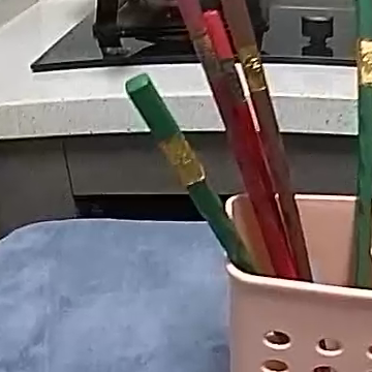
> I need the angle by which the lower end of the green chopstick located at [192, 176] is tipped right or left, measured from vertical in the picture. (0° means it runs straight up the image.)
31° right
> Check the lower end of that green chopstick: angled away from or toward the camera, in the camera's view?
Away from the camera
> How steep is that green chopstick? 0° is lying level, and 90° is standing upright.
65°
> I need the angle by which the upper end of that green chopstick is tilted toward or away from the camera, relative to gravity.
13° toward the camera
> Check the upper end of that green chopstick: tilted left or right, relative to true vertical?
Left
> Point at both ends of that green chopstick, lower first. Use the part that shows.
[250, 275] and [132, 78]
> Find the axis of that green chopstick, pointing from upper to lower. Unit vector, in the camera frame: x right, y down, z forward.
[0.41, 0.68, 0.61]
